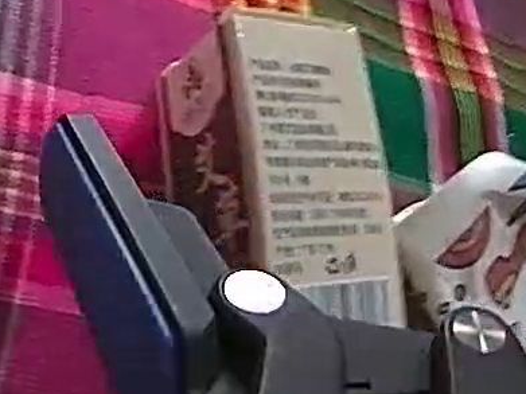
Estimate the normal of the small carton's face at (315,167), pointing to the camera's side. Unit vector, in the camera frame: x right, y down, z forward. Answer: (0.57, -0.31, -0.76)
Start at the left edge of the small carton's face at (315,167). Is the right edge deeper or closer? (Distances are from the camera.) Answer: Deeper
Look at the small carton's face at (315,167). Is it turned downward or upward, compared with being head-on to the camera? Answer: Upward
